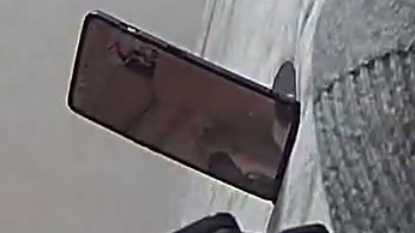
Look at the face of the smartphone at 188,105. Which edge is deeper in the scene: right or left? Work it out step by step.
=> Normal (right, down, forward): (-0.31, 0.33, -0.90)
Result: Left.
